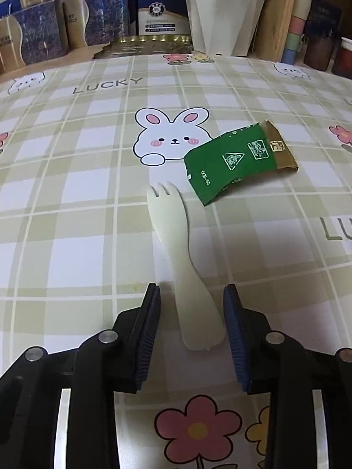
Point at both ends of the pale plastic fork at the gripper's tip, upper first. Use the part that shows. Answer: (159, 184) and (207, 349)
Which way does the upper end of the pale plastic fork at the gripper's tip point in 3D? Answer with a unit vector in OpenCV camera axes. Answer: x=-0.24, y=-0.82, z=0.52
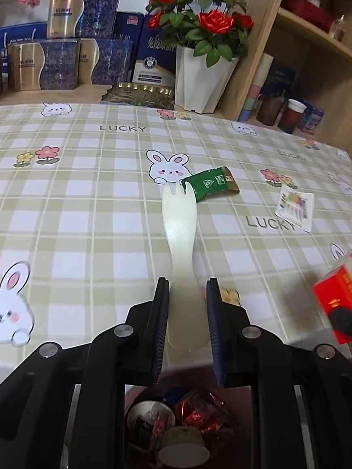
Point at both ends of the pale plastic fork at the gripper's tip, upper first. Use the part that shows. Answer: (178, 182) and (188, 350)
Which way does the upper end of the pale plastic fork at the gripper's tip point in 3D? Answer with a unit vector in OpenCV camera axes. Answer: x=-0.04, y=-0.85, z=0.53
